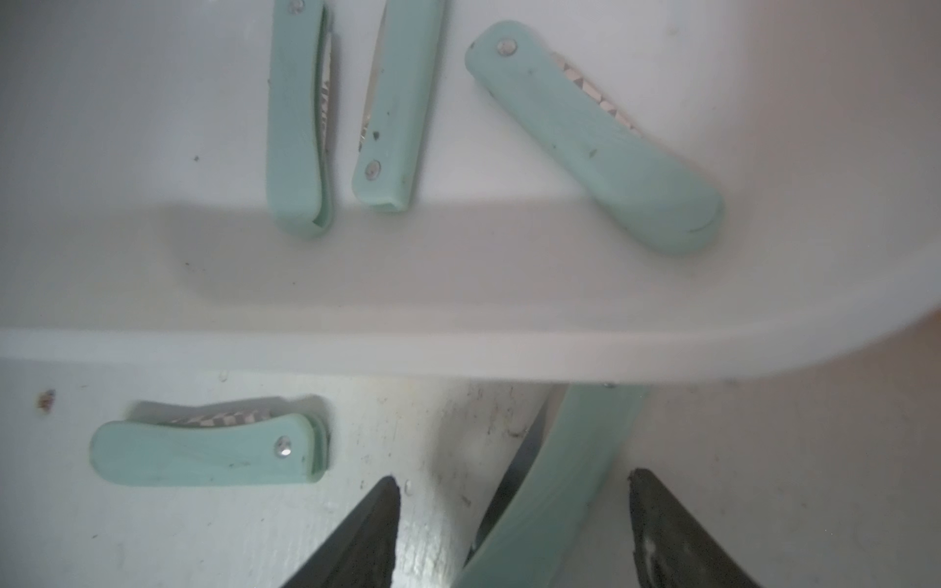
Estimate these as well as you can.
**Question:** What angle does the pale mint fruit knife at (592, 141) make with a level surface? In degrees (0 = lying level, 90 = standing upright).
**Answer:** 0°

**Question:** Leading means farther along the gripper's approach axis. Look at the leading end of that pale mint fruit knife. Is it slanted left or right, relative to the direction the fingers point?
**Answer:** left

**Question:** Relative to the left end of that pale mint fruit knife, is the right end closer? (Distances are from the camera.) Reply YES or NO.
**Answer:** YES

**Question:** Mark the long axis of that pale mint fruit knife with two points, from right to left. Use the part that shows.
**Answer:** (704, 247) and (476, 31)

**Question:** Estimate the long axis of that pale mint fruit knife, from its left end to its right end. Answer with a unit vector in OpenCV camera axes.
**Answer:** x=0.63, y=0.73, z=-0.26

